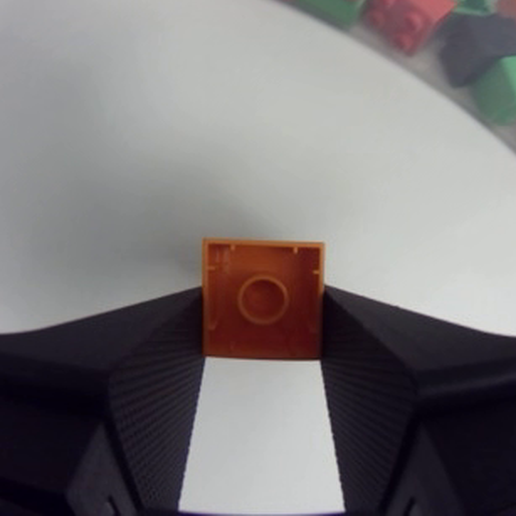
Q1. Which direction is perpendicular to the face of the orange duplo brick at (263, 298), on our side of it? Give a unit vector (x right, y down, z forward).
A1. (-0.04, 0.01, -1.00)

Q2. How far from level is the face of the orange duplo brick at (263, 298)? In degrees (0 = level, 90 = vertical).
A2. 2 degrees

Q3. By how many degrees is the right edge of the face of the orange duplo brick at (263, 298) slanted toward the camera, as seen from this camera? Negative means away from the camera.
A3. 2

